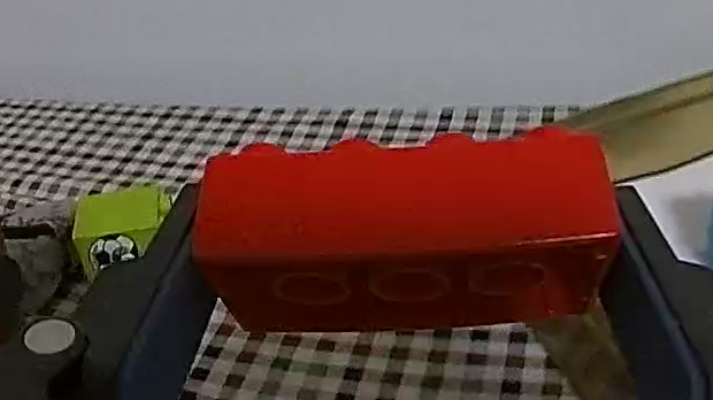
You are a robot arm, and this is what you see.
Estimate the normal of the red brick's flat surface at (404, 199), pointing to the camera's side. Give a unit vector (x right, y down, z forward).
(-0.10, -0.44, -0.89)
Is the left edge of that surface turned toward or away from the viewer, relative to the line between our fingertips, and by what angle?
Away from the viewer by 3°.
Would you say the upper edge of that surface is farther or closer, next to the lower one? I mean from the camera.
Farther.
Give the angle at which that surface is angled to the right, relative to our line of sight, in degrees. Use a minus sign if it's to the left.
-3
